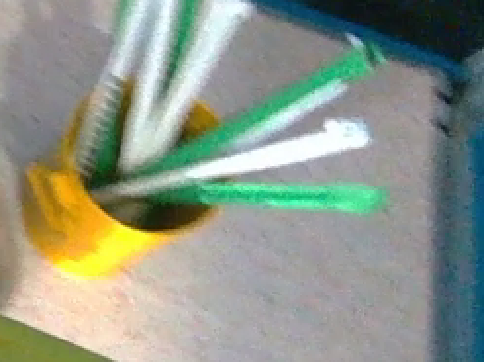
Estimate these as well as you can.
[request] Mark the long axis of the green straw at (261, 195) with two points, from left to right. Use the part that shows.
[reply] (147, 193) and (387, 198)
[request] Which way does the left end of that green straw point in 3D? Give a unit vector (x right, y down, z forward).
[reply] x=-0.87, y=0.02, z=0.50
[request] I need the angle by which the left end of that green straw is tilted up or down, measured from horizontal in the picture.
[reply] 1 degree up
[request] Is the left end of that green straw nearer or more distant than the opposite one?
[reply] more distant
